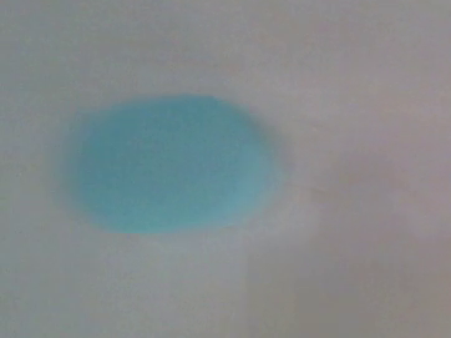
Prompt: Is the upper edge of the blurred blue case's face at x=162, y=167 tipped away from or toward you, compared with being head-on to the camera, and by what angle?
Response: Away by 2°.

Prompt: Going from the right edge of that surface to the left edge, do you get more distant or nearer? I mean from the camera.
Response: More distant.

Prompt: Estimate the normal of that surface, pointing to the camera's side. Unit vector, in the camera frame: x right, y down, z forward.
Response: x=-0.25, y=-0.03, z=-0.97

